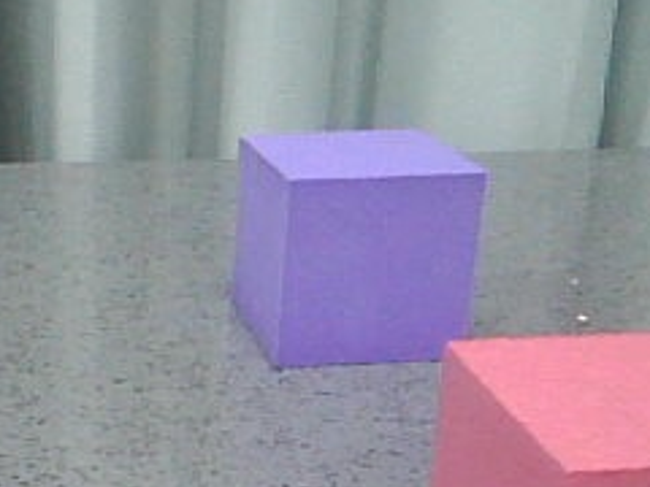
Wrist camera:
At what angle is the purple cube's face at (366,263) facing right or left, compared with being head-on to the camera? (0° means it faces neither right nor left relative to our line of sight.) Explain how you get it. Normal (right, down, forward): (0.28, 0.31, -0.91)
Result: right by 19°
